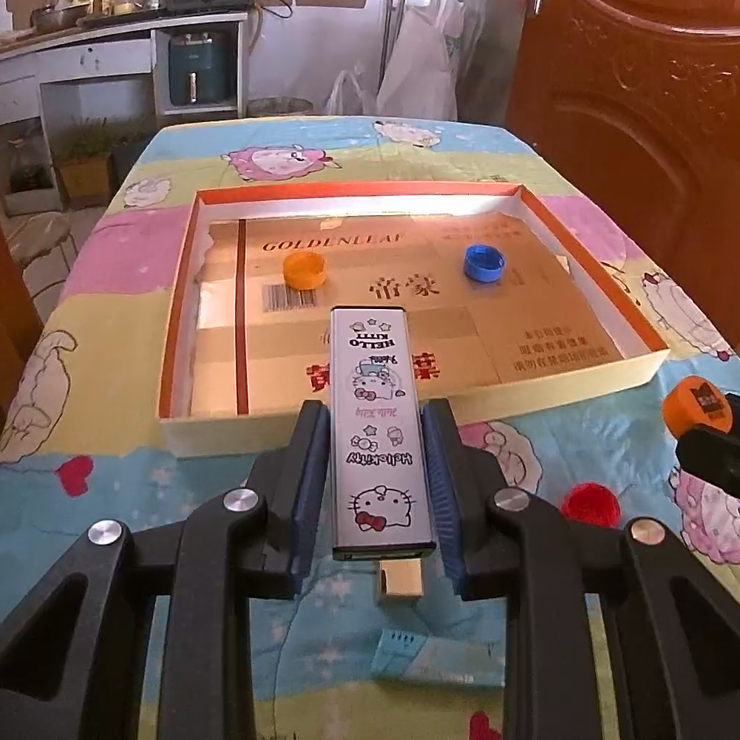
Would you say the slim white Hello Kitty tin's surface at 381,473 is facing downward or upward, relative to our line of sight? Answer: up
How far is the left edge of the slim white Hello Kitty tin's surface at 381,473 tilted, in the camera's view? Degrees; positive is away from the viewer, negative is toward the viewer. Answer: -5
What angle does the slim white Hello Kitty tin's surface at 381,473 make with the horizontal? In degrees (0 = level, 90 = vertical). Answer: 14 degrees
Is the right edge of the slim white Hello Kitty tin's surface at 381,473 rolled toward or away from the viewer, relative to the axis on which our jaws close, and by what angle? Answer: 3 degrees away
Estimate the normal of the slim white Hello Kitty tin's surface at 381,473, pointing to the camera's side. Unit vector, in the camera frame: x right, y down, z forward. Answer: (0.05, -0.46, -0.89)
